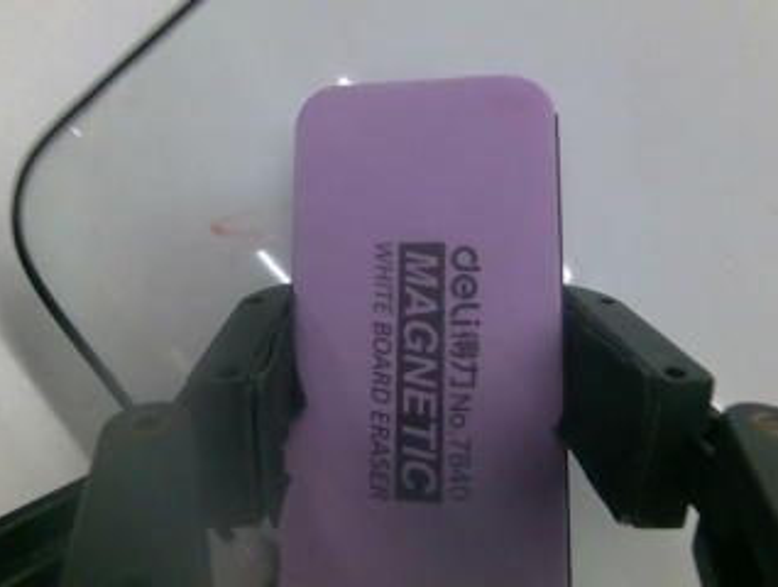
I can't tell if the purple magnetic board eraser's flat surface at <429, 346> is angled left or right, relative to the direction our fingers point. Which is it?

left

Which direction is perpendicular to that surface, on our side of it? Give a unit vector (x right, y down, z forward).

x=-0.11, y=-0.14, z=-0.98

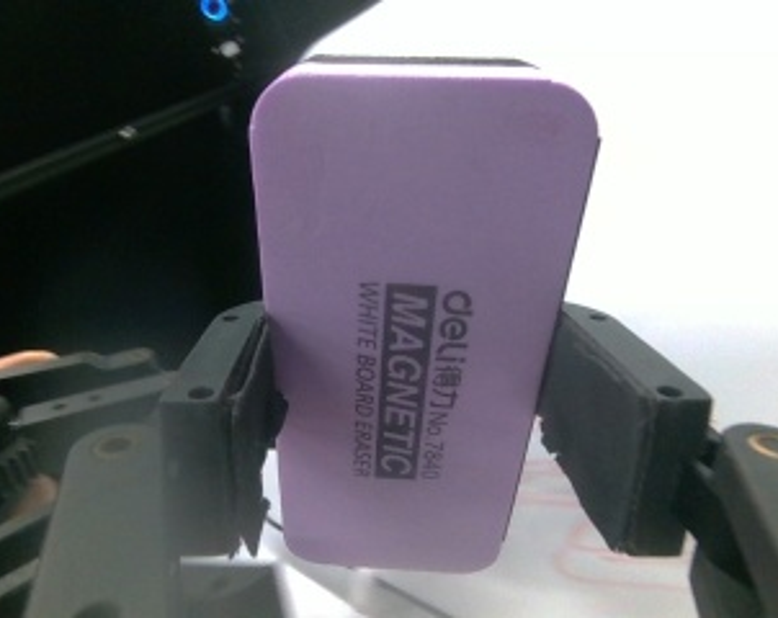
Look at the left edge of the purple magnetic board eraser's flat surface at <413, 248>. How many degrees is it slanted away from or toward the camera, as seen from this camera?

away from the camera by 1°

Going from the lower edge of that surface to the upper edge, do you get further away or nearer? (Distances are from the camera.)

nearer

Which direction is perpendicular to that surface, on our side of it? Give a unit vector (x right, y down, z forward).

x=-0.06, y=0.31, z=-0.95

